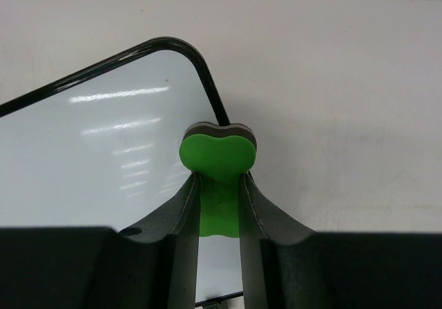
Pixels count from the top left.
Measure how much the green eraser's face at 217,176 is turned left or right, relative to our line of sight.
left by 4 degrees
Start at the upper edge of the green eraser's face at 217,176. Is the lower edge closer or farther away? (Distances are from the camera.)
farther away
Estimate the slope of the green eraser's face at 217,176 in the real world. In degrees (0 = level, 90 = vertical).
38 degrees
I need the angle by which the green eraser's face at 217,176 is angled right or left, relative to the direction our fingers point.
left by 3 degrees
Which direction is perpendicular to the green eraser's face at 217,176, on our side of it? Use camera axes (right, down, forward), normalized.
[-0.06, 0.43, -0.90]
